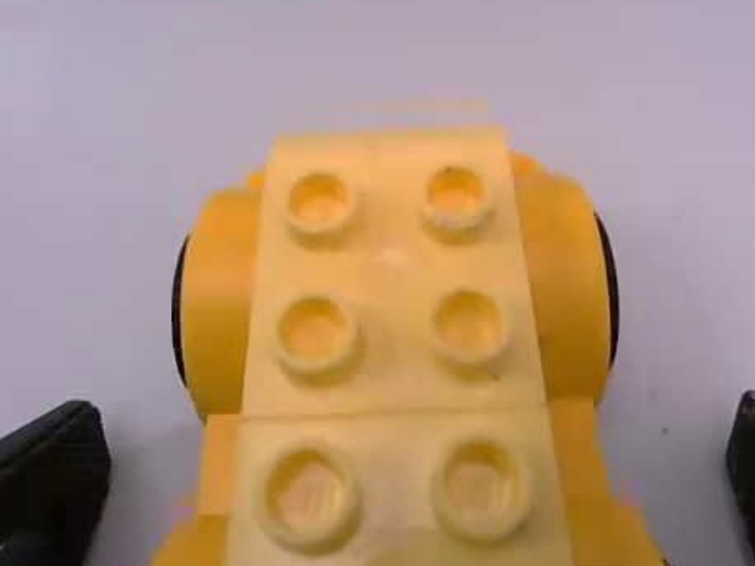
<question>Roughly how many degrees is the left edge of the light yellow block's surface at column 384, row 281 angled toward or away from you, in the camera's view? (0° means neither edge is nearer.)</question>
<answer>Away from me by 3°</answer>
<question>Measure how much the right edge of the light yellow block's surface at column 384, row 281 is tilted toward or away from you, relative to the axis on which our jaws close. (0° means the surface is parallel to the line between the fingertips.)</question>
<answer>0°</answer>
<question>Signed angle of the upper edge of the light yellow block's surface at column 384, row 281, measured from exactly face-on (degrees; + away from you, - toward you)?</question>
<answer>24</answer>
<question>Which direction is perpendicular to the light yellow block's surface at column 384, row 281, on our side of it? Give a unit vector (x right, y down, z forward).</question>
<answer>[-0.05, -0.41, -0.91]</answer>
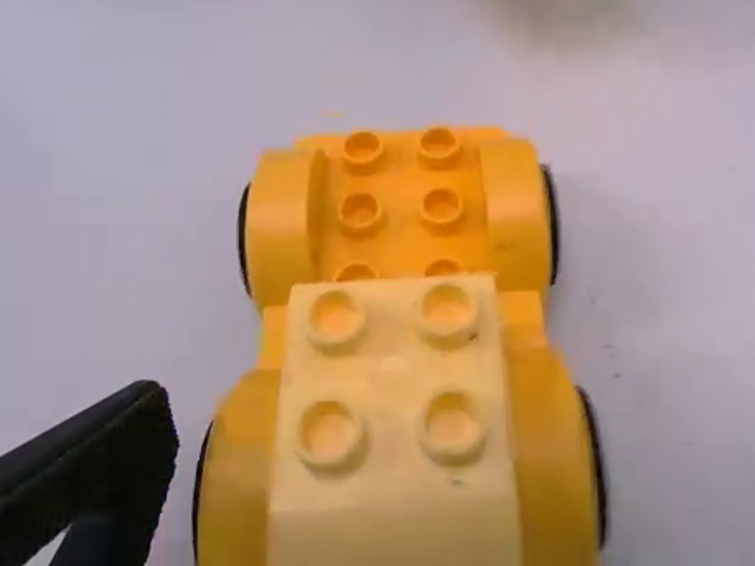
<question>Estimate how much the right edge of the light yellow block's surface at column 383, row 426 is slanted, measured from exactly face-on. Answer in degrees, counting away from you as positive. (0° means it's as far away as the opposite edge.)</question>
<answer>-4</answer>
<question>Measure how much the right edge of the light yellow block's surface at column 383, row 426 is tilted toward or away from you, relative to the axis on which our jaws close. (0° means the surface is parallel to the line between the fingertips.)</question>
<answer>Away from me by 4°</answer>
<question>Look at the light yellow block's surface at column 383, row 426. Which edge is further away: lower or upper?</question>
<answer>The upper edge</answer>
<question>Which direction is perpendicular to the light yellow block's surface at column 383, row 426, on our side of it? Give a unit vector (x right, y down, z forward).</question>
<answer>[-0.06, -0.53, -0.84]</answer>
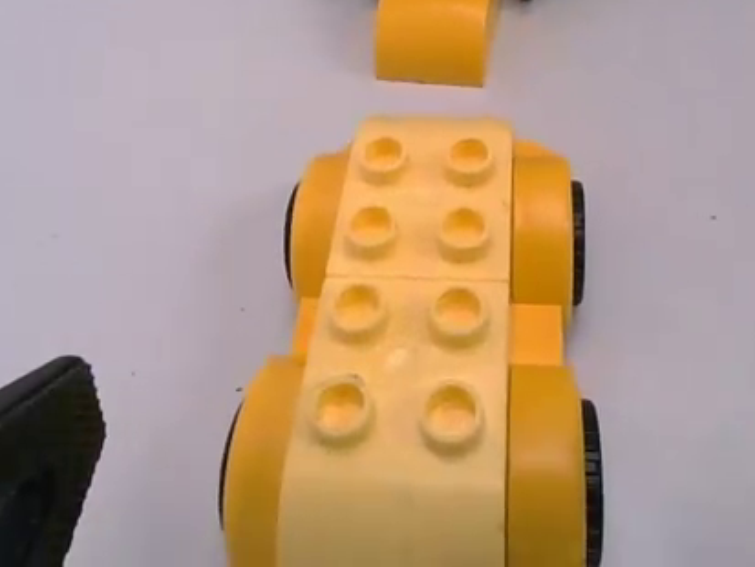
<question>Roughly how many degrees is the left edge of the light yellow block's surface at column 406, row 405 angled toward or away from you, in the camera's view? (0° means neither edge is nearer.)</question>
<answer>Away from me by 6°</answer>
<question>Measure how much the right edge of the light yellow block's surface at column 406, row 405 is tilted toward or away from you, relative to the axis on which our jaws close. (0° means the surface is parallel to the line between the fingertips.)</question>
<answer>Toward me by 3°</answer>
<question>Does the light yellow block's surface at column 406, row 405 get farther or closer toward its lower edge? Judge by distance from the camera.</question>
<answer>Closer</answer>
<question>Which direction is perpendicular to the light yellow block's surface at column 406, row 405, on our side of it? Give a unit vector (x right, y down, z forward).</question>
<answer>[-0.14, -0.50, -0.85]</answer>
